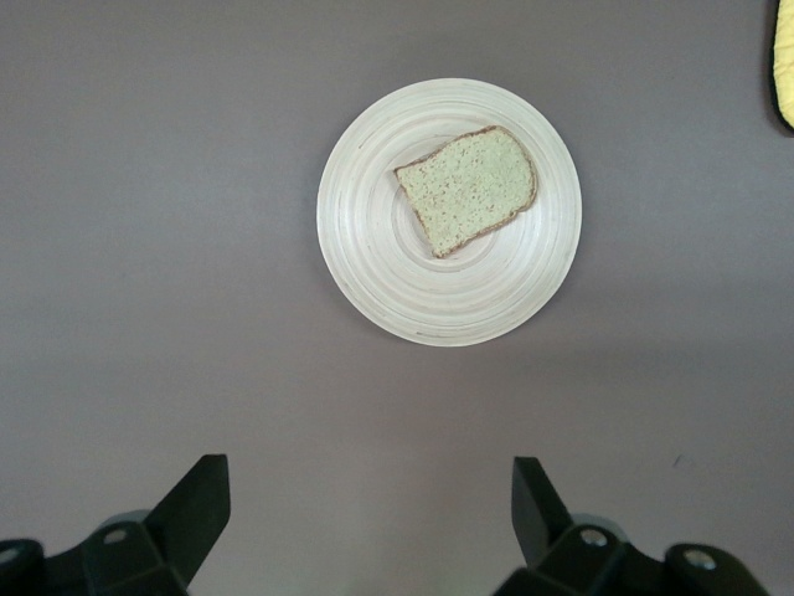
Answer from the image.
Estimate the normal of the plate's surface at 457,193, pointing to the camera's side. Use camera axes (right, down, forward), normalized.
x=-0.12, y=0.19, z=-0.97

